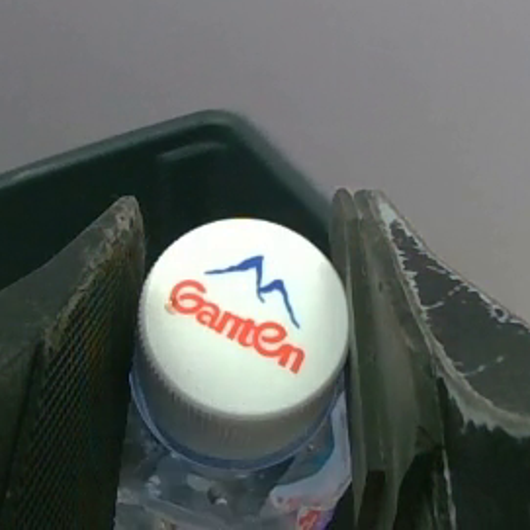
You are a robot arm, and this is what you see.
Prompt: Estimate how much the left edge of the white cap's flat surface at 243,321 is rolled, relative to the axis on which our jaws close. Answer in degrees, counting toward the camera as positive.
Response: 11

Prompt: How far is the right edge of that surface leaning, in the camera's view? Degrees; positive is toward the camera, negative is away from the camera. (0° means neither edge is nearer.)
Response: -9

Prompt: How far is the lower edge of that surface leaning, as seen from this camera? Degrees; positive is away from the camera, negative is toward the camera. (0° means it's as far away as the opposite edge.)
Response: -22

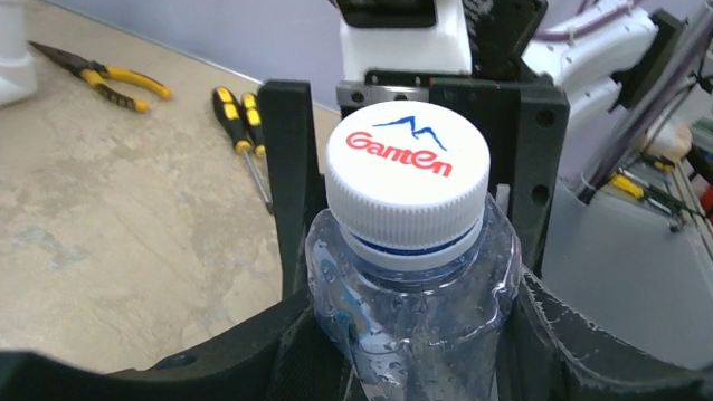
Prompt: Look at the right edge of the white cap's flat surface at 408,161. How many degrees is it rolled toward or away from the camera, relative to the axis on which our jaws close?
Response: away by 4°

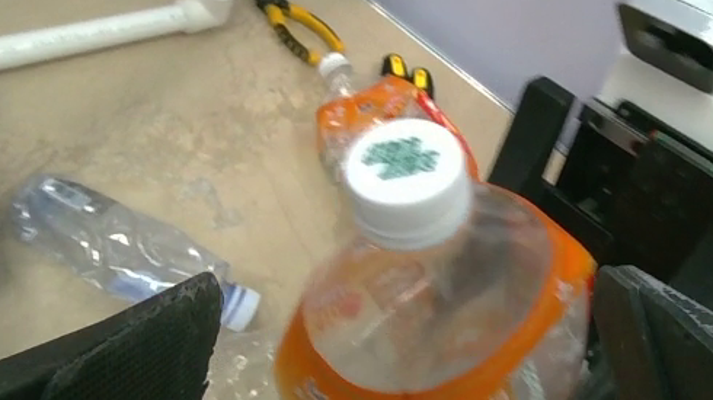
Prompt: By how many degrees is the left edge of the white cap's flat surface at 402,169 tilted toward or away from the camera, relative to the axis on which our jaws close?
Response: away by 4°

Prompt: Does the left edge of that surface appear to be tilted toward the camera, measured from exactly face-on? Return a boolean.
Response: false

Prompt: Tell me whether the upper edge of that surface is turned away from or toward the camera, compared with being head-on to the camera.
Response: away

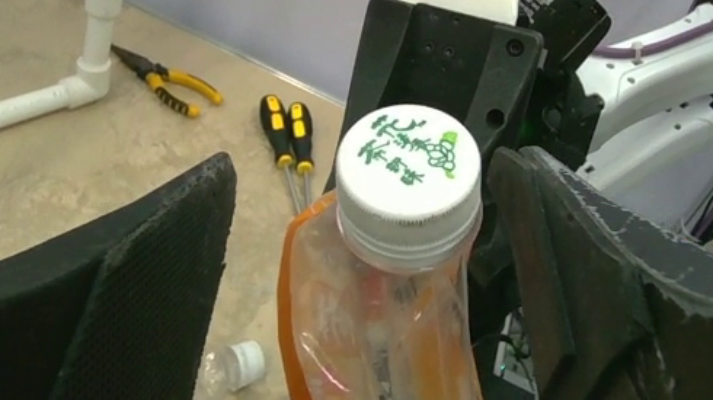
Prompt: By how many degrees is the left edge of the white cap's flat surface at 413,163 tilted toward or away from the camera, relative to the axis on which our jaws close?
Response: 0°

